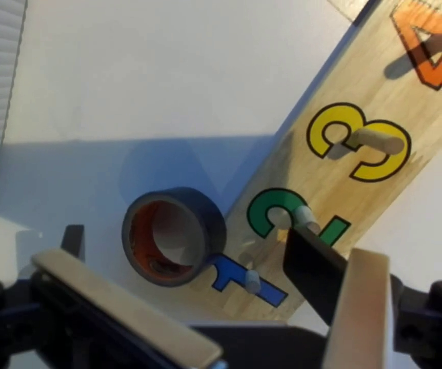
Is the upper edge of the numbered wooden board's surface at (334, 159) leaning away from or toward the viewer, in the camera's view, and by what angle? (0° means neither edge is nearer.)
10 degrees toward.
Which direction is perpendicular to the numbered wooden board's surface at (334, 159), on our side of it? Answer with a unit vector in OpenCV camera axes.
[-0.04, 0.24, -0.97]
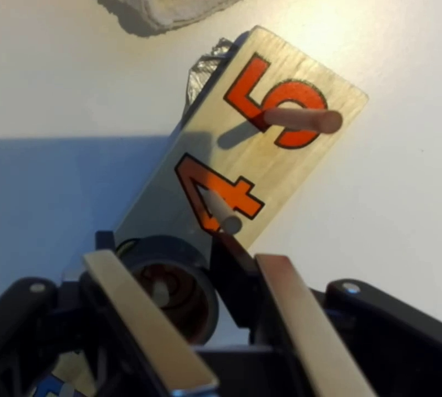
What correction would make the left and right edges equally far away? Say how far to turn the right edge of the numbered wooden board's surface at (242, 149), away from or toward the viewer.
Turn it 12 degrees toward the viewer.
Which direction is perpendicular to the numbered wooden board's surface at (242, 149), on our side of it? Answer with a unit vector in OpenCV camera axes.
[0.16, 0.24, -0.96]
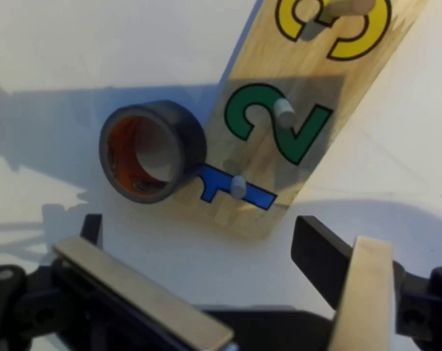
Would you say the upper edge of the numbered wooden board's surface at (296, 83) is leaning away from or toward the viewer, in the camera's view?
Toward.
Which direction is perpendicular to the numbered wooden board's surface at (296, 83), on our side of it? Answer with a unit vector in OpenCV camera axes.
[-0.08, 0.38, -0.92]
